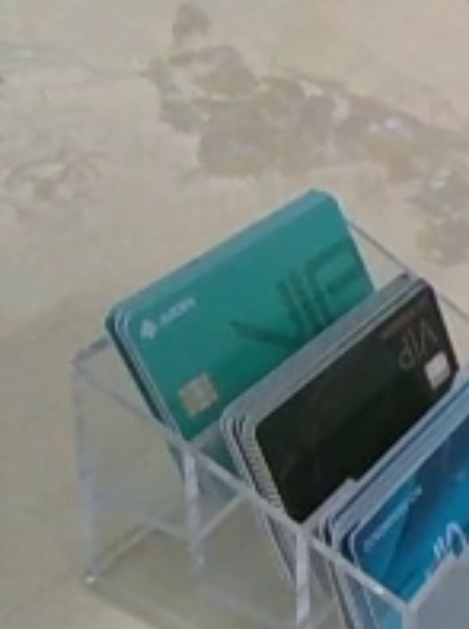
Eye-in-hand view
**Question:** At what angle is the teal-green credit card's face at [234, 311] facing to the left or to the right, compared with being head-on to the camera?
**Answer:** To the right by 46°

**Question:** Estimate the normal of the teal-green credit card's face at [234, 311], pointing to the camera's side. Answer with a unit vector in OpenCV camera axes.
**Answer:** x=0.72, y=-0.15, z=-0.68

